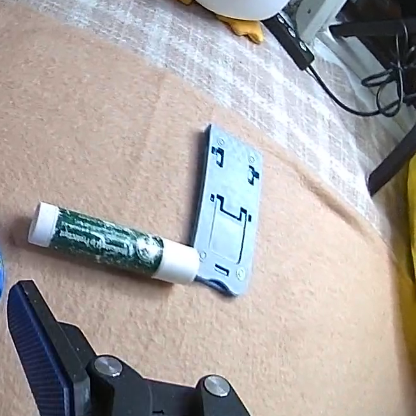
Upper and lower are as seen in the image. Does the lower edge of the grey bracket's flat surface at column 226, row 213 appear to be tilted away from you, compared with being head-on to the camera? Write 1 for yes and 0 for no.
0
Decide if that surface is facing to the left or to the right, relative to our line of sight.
to the right
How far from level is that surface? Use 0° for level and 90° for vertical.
3°
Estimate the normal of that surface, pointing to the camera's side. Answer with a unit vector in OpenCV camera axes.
[0.56, -0.31, -0.76]
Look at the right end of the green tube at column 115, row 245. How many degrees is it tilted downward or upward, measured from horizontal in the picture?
downward by 16°
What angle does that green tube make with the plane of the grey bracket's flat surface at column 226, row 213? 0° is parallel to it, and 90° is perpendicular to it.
1°
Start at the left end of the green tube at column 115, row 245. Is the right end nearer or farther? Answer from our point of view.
farther
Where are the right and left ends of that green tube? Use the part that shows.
column 198, row 269 and column 31, row 220
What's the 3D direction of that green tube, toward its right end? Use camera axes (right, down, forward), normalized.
[0.81, 0.27, 0.52]
